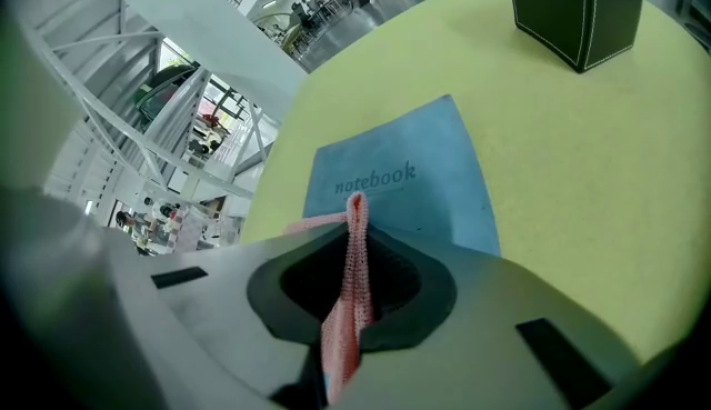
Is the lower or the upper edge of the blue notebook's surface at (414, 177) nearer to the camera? lower
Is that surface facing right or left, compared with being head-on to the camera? left
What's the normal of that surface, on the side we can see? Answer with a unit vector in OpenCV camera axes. x=-0.61, y=-0.20, z=-0.77
